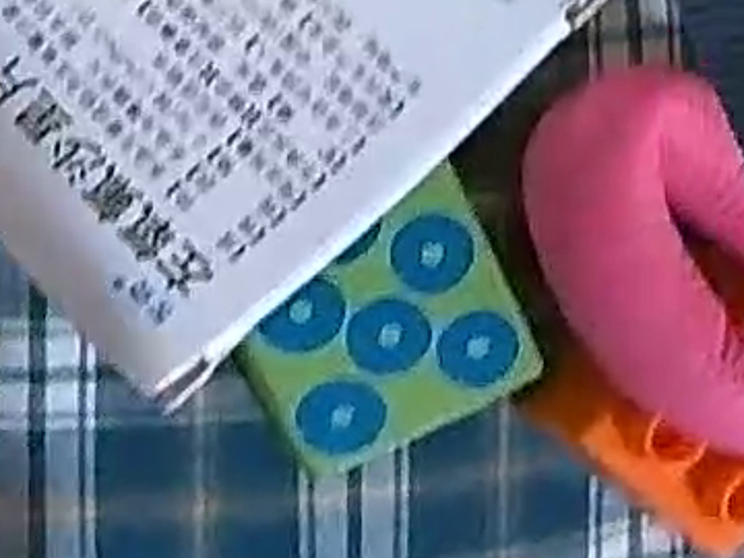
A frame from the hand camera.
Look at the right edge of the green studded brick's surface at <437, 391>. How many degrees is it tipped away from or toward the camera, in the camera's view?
20° away from the camera.
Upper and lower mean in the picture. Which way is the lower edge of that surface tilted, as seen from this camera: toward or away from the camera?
Away from the camera.
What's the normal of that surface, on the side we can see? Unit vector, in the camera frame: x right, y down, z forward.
(0.28, 0.18, -0.94)
